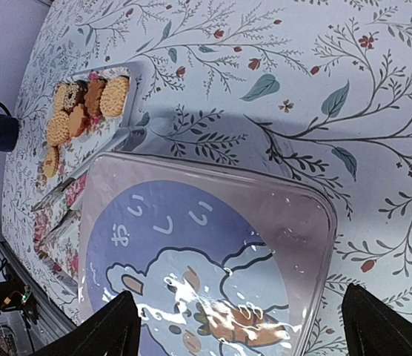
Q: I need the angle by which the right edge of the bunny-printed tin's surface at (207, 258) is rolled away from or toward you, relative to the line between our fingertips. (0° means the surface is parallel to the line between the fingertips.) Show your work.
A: Normal (right, down, forward): x=-0.44, y=-0.04, z=-0.89
Line between the fingertips: x=0.99, y=-0.02, z=-0.13
Result: Toward me by 19 deg
